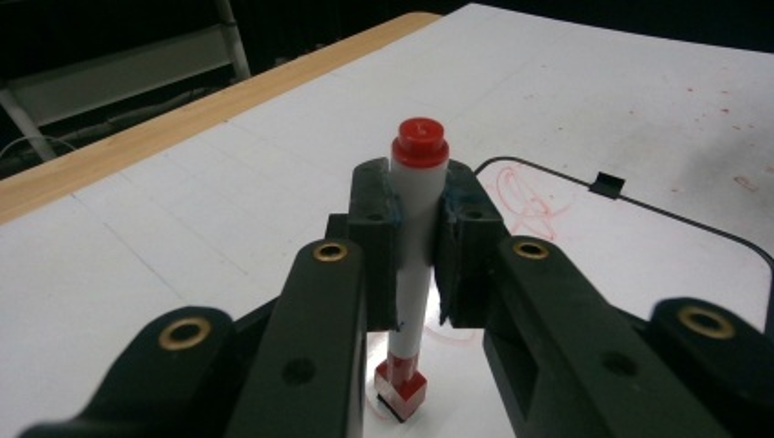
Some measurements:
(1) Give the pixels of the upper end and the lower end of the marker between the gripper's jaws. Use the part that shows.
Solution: (425, 117) and (400, 420)
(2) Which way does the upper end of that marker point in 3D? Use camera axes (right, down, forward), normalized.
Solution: [0.03, -0.86, -0.50]
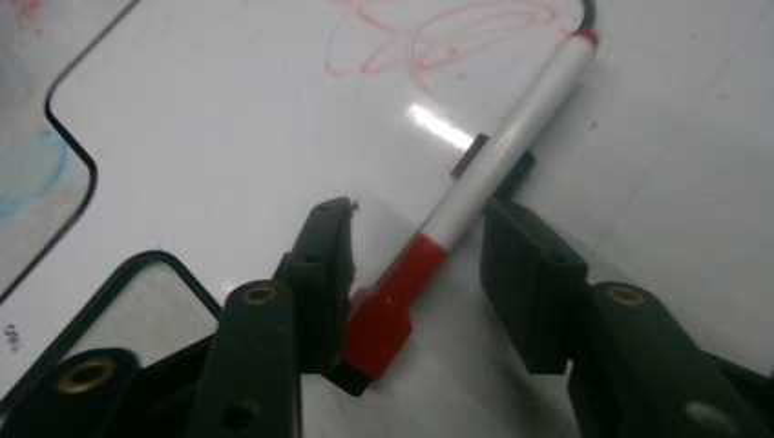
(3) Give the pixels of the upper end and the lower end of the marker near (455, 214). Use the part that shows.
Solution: (593, 30) and (331, 379)
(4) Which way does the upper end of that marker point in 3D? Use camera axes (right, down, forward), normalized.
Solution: [0.61, -0.78, 0.13]
